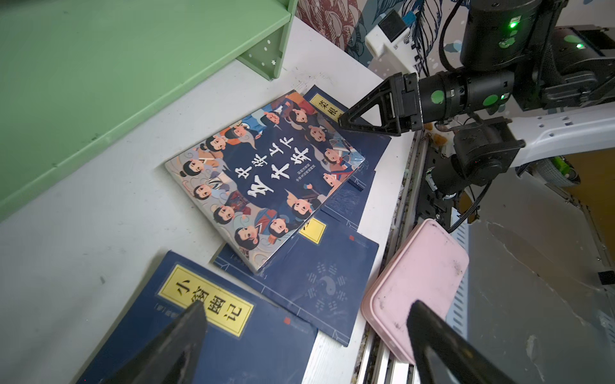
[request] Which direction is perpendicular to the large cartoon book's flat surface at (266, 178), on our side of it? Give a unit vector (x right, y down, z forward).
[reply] [0.25, -0.45, -0.85]
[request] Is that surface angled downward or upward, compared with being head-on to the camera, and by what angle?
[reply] 30 degrees upward
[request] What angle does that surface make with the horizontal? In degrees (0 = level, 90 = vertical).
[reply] 5 degrees
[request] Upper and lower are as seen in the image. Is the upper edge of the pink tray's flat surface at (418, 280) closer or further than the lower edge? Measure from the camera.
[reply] further
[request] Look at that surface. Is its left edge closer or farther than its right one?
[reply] closer
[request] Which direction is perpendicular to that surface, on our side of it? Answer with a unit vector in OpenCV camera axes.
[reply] [0.27, -0.51, -0.81]
